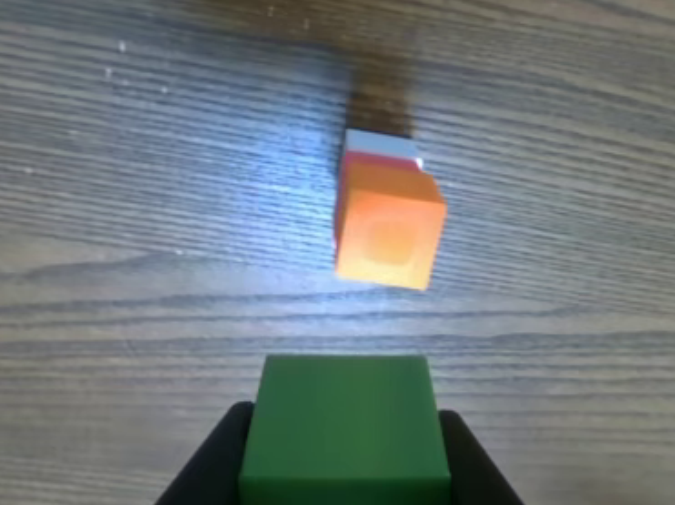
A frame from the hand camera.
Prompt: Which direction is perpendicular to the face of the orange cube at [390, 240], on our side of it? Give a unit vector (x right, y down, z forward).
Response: (0.00, 0.44, -0.90)

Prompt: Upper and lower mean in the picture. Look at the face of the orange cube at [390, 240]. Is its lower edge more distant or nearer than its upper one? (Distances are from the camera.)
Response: More distant.

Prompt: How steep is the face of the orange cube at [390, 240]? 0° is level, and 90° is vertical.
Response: 2 degrees.

